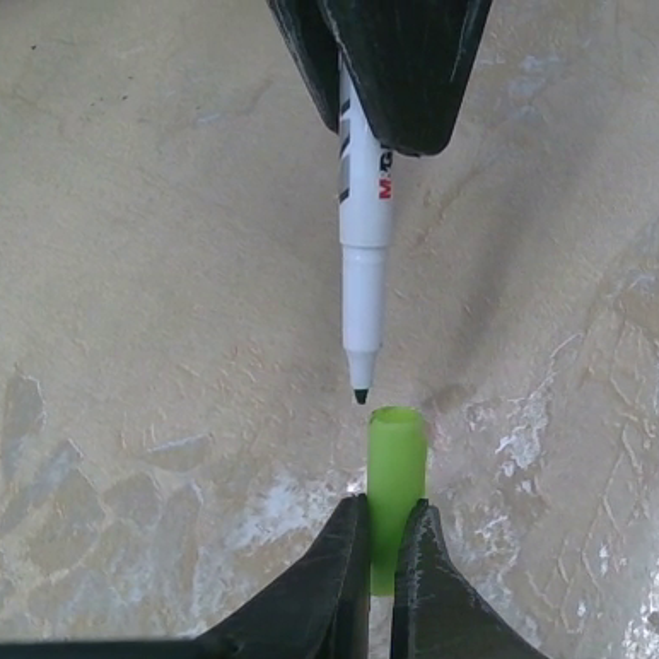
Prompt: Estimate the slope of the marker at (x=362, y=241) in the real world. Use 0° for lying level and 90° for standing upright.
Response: 39°.

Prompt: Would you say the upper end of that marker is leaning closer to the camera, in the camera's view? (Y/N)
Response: Y

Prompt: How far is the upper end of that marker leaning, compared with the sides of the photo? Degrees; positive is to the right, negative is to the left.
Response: -1

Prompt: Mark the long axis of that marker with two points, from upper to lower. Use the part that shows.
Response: (x=360, y=59) and (x=365, y=403)

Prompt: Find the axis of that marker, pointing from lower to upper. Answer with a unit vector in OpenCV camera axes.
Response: (-0.03, -0.95, -0.31)

